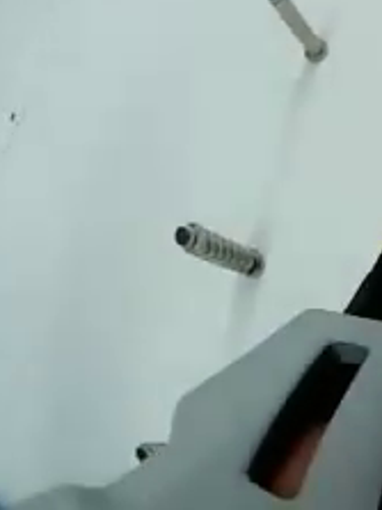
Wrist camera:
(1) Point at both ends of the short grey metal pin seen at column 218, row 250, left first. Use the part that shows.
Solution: column 175, row 231 and column 262, row 266
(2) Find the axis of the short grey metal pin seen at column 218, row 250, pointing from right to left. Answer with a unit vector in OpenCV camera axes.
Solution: (-0.69, -0.20, -0.70)
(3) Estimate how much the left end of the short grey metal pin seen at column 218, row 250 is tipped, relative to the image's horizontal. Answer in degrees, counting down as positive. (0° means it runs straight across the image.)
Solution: -22
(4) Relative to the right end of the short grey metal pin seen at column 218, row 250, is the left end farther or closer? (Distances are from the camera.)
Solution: closer
